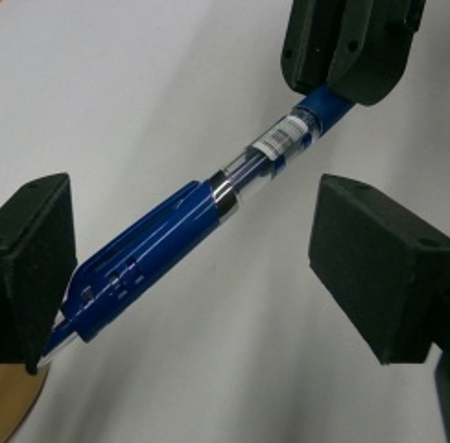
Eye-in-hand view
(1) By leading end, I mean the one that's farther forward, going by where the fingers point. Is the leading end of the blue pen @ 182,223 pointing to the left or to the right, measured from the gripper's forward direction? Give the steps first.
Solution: Ends: right 341,92; left 27,350
Axis, left to right (right, down, forward): [0.73, -0.62, 0.31]
Fingers: [-0.14, -0.30, 0.94]
Result: right
